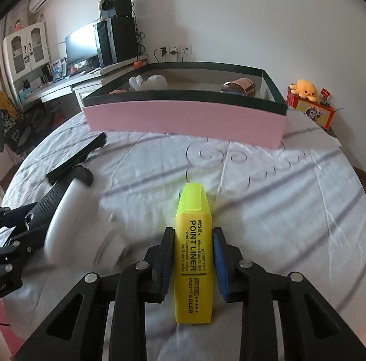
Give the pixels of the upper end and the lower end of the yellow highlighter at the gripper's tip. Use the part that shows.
<193, 182> and <194, 324>
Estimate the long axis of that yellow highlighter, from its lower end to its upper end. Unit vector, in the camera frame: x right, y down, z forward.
x=0.02, y=-0.83, z=0.56
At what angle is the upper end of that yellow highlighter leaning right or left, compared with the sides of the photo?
1° left.
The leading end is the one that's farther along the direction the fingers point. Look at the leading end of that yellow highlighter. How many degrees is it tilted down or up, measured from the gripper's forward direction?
45° up.
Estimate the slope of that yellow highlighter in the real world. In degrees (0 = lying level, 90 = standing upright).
9°.
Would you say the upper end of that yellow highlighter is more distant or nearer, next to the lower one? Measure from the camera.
More distant.
